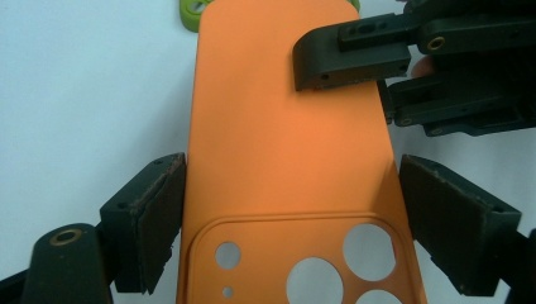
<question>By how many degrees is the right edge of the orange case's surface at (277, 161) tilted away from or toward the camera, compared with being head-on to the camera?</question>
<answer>4 deg away.</answer>
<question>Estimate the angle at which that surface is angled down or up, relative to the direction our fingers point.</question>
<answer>42 deg up.</answer>
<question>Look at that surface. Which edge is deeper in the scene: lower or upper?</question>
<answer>Upper.</answer>
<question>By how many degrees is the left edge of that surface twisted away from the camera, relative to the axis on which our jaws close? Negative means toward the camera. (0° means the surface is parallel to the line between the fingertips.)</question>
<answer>-2</answer>
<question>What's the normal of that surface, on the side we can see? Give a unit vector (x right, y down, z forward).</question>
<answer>[0.04, -0.40, -0.92]</answer>
